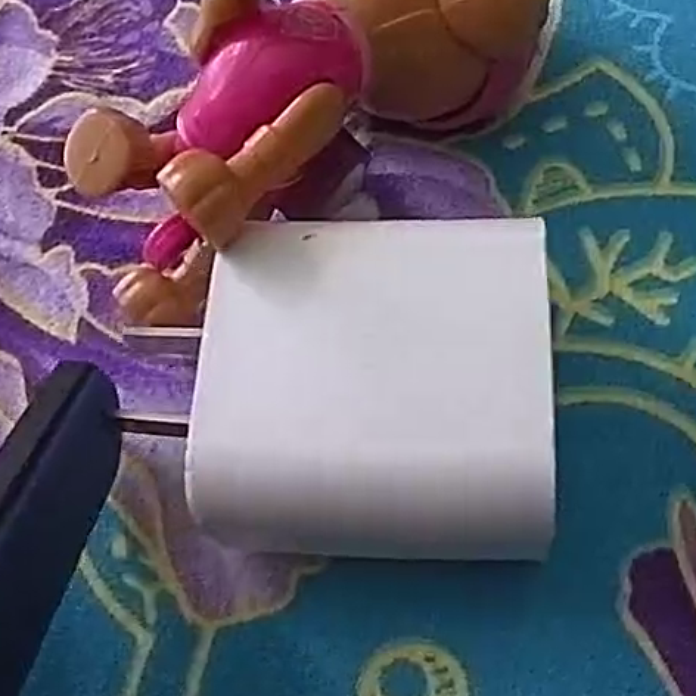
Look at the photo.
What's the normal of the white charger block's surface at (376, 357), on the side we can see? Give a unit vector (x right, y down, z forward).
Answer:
x=-0.13, y=-0.41, z=-0.91
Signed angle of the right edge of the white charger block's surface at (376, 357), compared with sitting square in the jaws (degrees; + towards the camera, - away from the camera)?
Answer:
4
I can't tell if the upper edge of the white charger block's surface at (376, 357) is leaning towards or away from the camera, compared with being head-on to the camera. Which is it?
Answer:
Away from the camera
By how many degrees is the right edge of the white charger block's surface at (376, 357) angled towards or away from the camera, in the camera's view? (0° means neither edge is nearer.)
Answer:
Towards the camera by 6°
